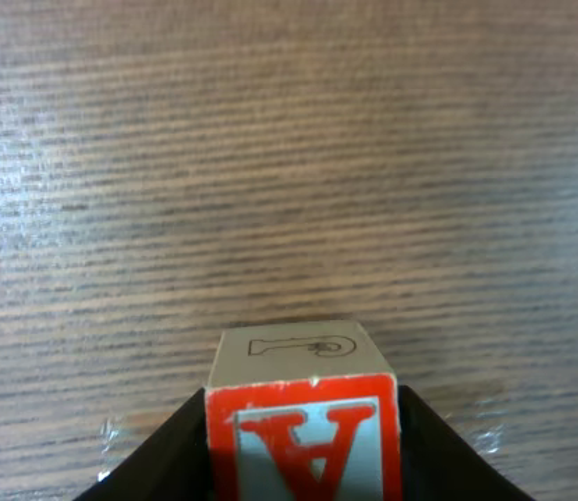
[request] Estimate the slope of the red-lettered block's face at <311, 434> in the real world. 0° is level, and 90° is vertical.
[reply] 3 degrees
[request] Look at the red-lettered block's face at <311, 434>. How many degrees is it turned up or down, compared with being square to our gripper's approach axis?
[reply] 21 degrees up
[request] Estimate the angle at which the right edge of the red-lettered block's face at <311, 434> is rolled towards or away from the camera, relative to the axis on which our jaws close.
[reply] 3 degrees away from the camera
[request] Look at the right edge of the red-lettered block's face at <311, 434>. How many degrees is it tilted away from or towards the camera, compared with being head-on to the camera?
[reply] 4 degrees away from the camera
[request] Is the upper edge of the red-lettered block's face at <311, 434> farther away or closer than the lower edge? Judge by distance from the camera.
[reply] closer
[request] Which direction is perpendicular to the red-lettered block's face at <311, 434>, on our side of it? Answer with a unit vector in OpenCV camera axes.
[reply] x=0.01, y=0.08, z=-1.00
